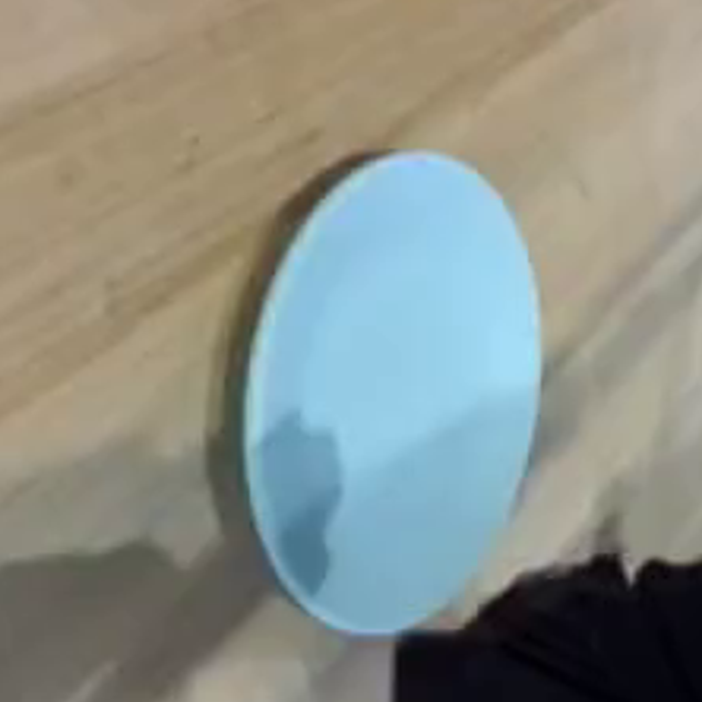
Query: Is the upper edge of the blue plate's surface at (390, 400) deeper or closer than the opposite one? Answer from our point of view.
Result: closer
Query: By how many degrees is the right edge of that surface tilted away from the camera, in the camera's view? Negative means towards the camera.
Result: 52
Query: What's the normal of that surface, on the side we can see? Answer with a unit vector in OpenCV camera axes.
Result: x=0.76, y=0.08, z=-0.65
